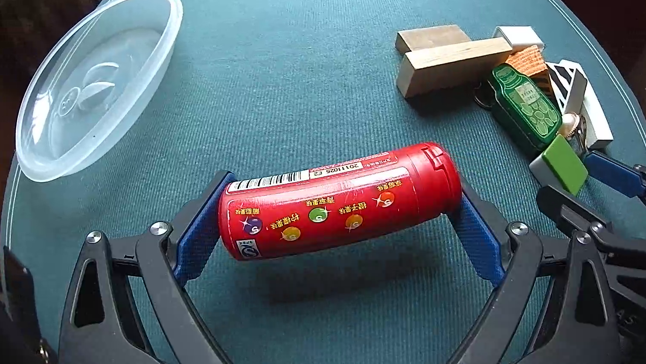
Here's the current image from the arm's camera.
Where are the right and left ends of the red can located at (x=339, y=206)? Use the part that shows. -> (x=456, y=168) and (x=219, y=228)
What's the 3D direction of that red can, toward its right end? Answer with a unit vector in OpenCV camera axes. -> [0.97, -0.24, 0.02]
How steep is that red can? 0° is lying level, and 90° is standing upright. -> 2 degrees
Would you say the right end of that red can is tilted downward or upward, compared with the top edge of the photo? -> Up
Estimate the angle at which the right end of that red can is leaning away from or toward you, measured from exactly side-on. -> 4 degrees away
